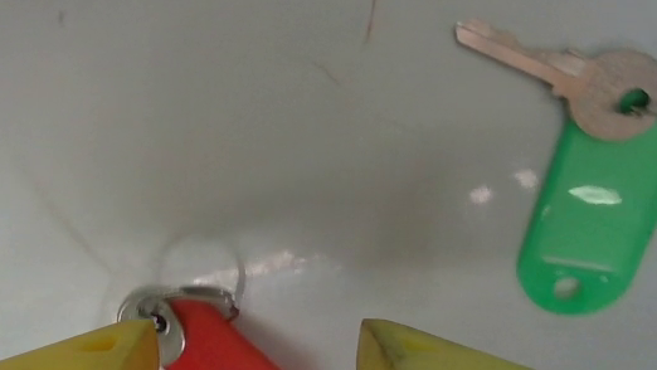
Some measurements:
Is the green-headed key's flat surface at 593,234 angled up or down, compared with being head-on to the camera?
down

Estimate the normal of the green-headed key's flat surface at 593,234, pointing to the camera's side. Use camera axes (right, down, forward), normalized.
(-0.01, 0.37, -0.93)

